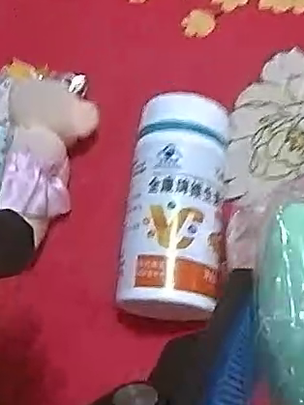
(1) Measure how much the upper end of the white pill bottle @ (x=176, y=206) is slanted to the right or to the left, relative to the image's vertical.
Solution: Right by 5 degrees
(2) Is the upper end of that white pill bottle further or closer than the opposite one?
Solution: Further
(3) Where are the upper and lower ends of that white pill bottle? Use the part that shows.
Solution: (x=188, y=92) and (x=169, y=321)
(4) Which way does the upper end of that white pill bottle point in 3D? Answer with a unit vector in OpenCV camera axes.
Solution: (0.11, -0.92, 0.37)
